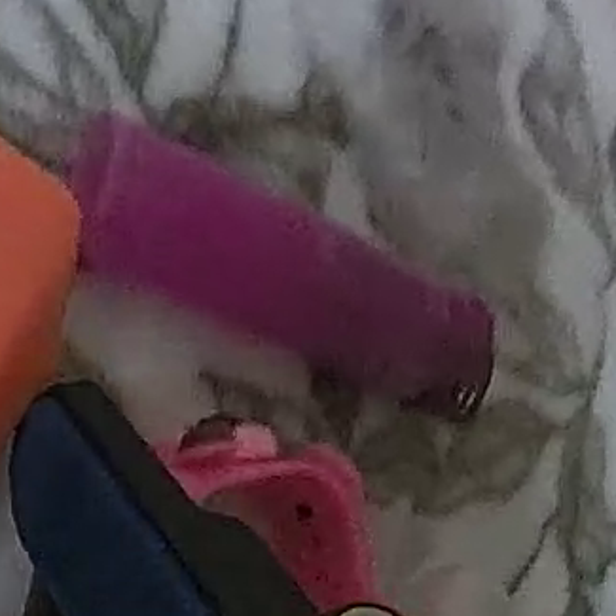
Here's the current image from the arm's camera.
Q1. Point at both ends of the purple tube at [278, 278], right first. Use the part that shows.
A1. [490, 382] and [61, 176]

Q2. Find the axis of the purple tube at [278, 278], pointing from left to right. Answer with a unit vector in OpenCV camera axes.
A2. [0.72, 0.33, 0.61]

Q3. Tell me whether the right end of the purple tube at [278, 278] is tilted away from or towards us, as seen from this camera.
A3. Away from us.

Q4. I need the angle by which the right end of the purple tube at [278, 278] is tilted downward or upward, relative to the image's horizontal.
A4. Downward by 26°.

